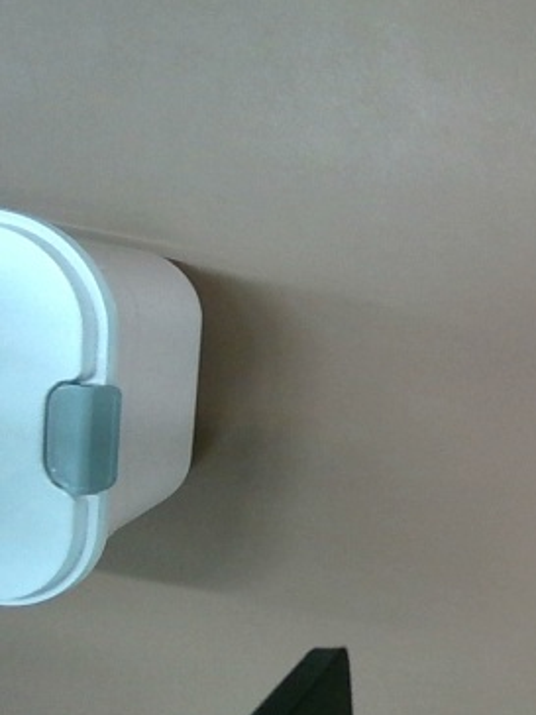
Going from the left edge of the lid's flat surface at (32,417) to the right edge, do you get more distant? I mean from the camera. no
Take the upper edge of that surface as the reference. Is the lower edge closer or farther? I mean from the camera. farther
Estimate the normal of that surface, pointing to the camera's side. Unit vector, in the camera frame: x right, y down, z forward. x=-0.45, y=0.13, z=-0.89
